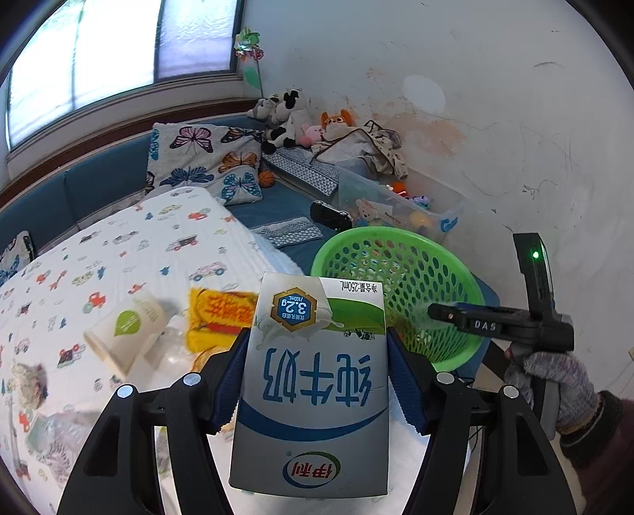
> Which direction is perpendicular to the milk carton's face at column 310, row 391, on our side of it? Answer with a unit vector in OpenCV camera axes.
x=0.06, y=-0.67, z=-0.74
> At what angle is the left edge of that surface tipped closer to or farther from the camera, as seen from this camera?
2° closer to the camera.
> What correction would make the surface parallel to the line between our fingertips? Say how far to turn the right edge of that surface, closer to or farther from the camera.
Turn it 2° closer to the camera.
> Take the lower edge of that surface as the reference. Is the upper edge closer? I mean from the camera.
Nope.
